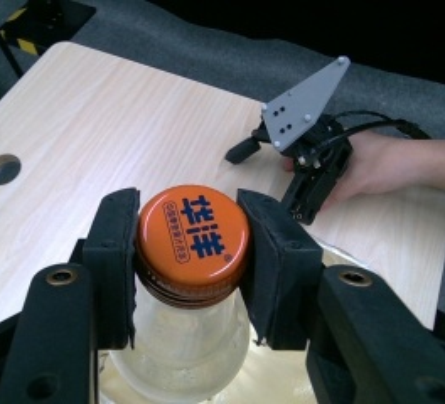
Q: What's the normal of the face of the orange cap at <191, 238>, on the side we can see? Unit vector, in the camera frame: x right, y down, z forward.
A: [0.15, -0.55, -0.82]
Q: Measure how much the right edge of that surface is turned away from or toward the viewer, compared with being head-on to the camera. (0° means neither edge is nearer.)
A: 5° away
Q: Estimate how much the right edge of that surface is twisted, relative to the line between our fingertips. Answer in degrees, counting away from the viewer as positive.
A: 0
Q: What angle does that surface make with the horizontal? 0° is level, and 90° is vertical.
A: 5°
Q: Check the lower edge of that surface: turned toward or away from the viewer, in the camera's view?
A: toward
